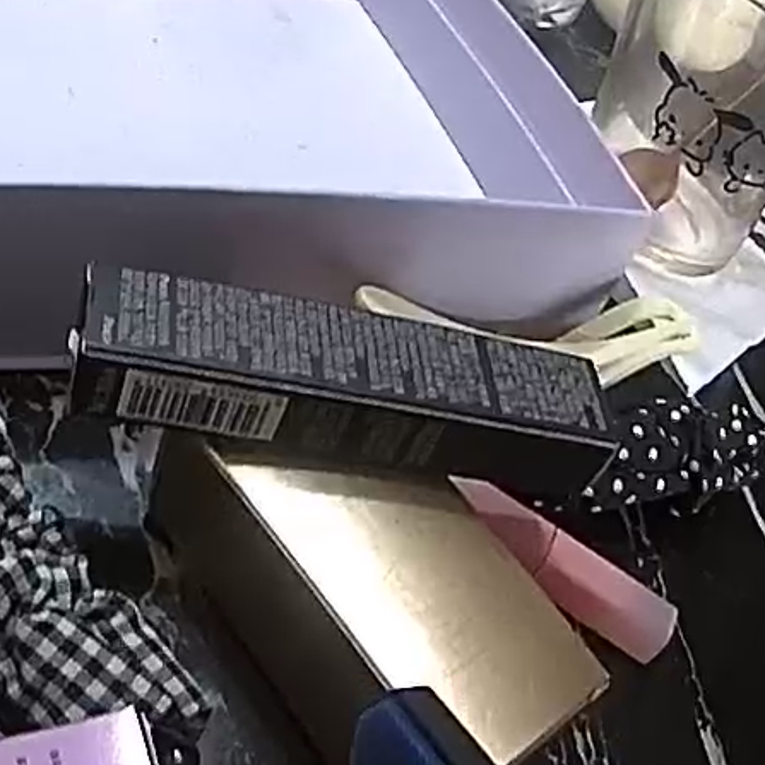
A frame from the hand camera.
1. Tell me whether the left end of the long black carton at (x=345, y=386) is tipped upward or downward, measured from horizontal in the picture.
upward
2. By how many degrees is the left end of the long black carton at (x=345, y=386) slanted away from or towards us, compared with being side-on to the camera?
19° towards us
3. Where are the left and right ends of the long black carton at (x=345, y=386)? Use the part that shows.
(x=72, y=333) and (x=614, y=442)
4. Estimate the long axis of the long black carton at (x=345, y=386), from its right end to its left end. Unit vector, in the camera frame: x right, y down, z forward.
x=-0.92, y=-0.18, z=-0.33
